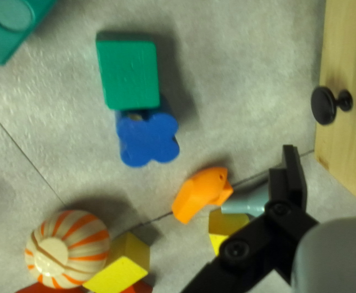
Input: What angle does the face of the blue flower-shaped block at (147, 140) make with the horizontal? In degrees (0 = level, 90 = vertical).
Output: 1 deg
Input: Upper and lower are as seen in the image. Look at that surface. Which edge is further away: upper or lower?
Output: lower
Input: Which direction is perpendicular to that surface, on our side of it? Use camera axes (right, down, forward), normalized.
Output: (0.17, 0.45, -0.87)
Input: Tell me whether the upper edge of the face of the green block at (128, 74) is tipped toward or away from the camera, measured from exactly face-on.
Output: toward
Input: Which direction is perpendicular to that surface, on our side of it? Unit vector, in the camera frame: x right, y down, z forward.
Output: (0.16, 0.45, -0.88)
